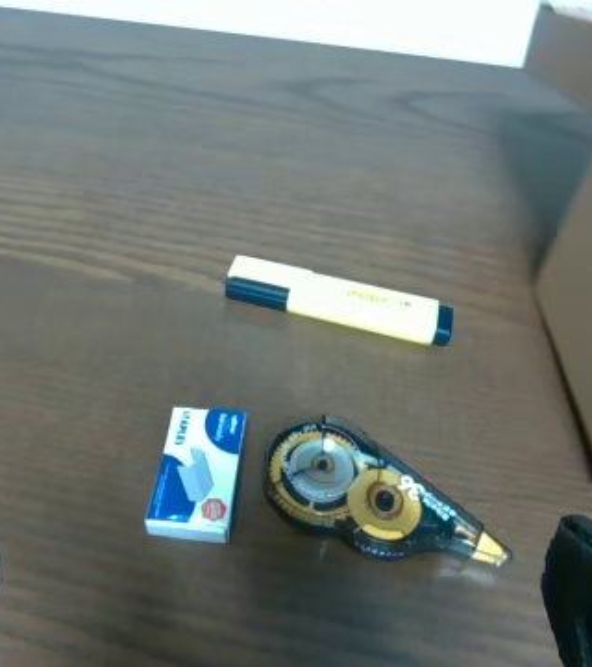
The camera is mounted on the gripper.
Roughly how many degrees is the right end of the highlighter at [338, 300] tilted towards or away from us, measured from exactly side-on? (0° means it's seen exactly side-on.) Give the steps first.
Ends: right [453, 328]; left [227, 274]
Axis, left to right (right, down, forward): (0.97, 0.24, -0.08)
Result: 1° towards us
